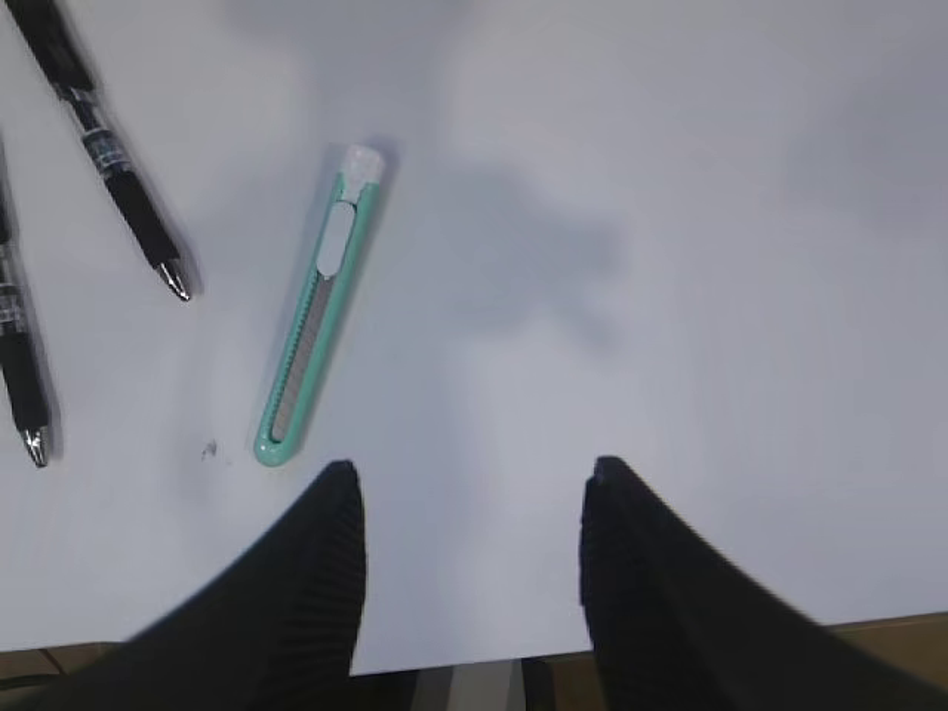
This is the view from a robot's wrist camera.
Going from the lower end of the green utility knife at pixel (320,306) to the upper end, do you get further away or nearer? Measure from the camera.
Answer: Nearer
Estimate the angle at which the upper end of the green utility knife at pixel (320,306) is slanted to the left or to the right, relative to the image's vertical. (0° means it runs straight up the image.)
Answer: To the right by 18 degrees
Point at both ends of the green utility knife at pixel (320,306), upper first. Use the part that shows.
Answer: (370,149) and (269,466)
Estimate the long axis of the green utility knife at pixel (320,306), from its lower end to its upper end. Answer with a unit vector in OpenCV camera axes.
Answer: x=0.32, y=-0.93, z=-0.15
